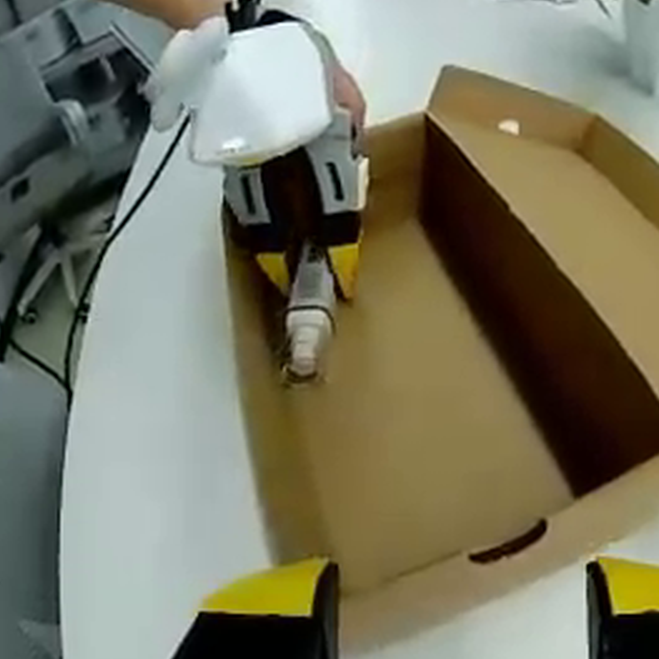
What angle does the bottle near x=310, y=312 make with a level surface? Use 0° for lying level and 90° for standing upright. 10 degrees
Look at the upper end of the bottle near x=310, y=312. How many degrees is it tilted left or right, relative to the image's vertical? 7 degrees right
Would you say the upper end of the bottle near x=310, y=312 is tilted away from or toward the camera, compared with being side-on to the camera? away from the camera
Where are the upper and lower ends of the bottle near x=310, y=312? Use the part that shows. x=319, y=245 and x=302, y=380
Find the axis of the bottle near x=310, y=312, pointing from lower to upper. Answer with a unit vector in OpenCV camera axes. x=0.09, y=-0.86, z=0.50
